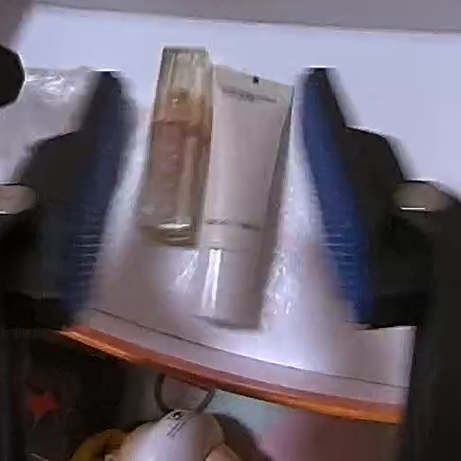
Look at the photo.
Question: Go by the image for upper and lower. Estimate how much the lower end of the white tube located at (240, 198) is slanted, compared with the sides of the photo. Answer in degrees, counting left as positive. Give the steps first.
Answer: Ends: lower (228, 326); upper (251, 68)
Result: 5

